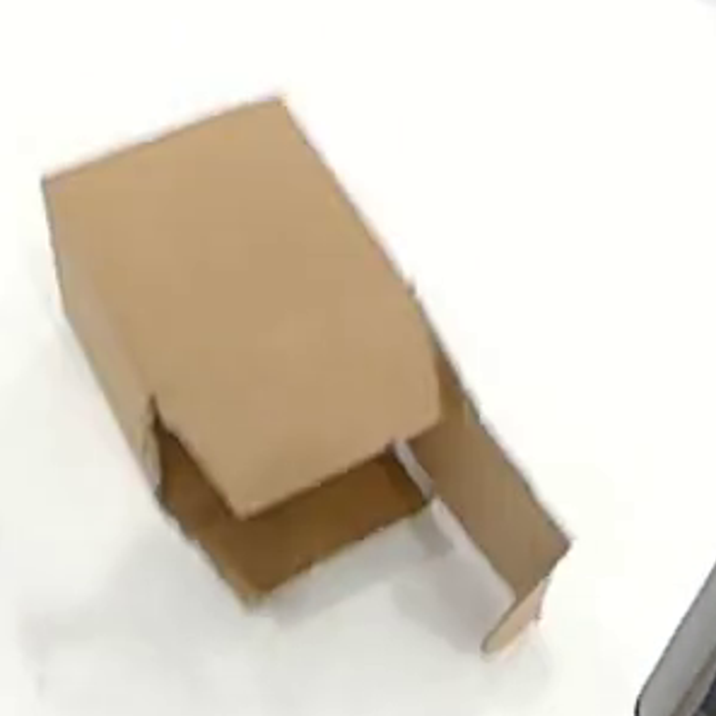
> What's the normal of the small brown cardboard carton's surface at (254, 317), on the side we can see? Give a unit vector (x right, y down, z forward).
[0.09, -0.41, -0.91]
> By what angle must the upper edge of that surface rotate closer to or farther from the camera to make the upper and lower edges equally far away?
Turn it 26 deg closer to the camera.
